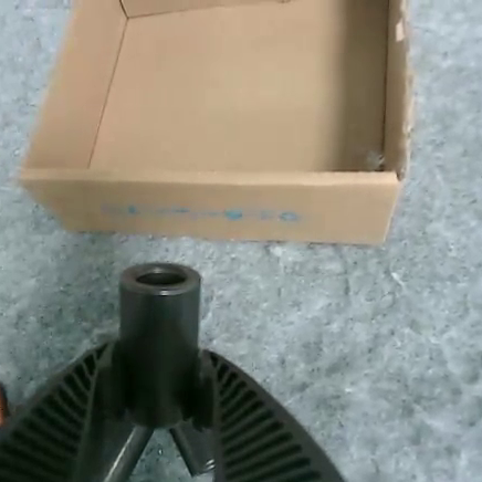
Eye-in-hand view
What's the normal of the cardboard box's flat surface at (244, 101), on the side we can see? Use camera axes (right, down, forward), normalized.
[-0.15, -0.41, -0.90]

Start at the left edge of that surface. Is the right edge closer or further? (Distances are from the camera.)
closer

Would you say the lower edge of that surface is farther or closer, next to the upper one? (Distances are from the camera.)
closer

